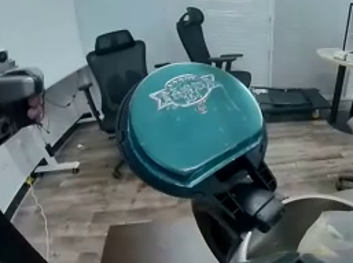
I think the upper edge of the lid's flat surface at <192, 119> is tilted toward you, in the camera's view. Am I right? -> nope
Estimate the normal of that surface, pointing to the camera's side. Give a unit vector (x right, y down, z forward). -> [0.00, -0.45, -0.89]
